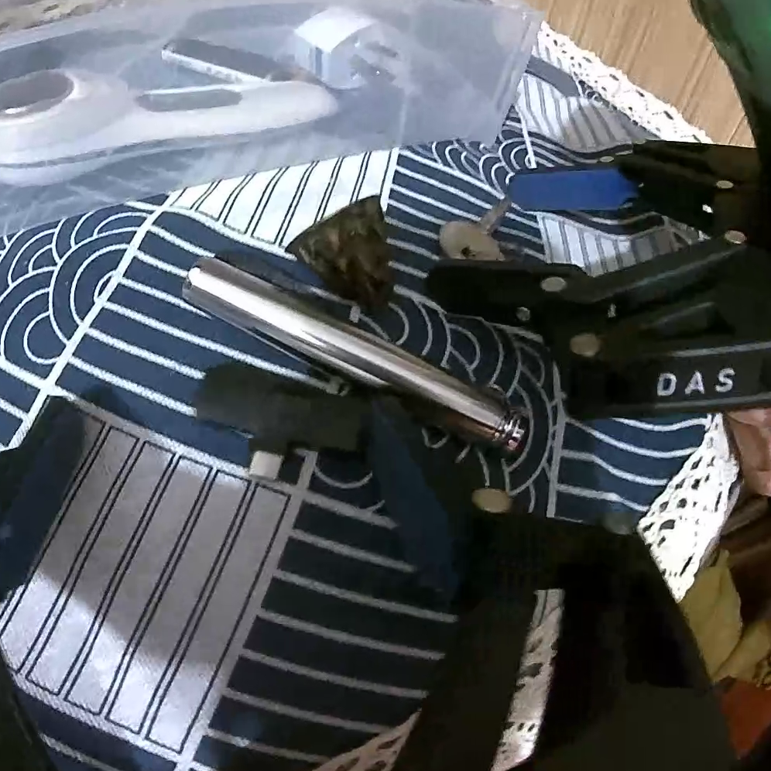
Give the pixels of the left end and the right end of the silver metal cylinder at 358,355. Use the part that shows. 189,270 and 525,438
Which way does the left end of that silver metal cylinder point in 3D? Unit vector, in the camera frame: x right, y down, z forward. (-0.89, -0.45, -0.11)
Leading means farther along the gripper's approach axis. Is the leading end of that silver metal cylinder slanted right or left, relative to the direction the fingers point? left
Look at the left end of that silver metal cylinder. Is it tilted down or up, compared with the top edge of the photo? up
